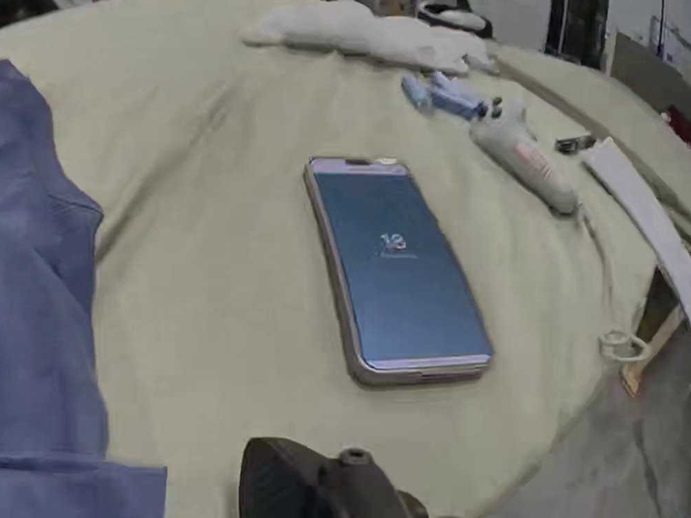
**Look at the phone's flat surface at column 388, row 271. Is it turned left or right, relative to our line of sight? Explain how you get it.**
Normal (right, down, forward): (0.24, -0.69, -0.69)
Result: right

